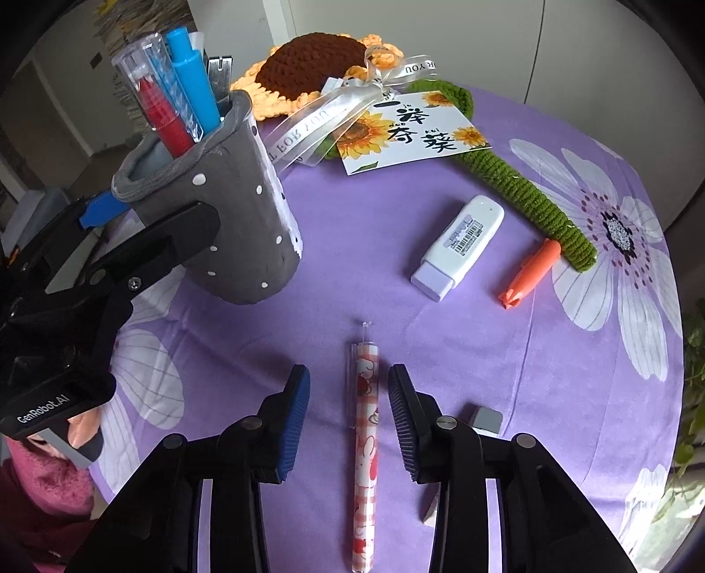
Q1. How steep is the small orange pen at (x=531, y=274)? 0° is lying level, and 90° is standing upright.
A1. 3°

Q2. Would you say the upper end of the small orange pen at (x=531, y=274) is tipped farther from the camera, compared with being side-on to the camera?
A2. yep

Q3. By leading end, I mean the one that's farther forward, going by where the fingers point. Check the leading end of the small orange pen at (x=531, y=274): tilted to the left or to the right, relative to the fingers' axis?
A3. right

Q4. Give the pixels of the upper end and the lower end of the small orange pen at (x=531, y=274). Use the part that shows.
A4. (x=557, y=241) and (x=503, y=306)

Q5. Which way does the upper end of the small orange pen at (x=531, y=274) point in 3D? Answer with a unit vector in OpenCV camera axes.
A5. x=0.79, y=-0.59, z=0.17

